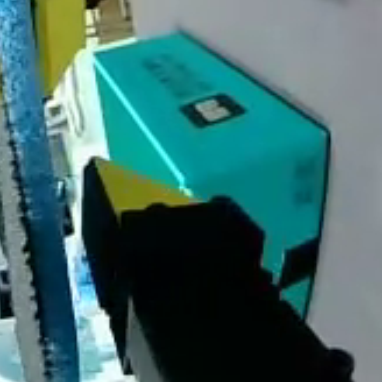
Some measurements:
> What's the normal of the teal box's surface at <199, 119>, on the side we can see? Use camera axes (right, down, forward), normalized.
(-0.08, -0.79, -0.61)
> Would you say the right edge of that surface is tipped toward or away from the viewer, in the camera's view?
Toward
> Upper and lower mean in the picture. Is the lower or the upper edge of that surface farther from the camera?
Upper
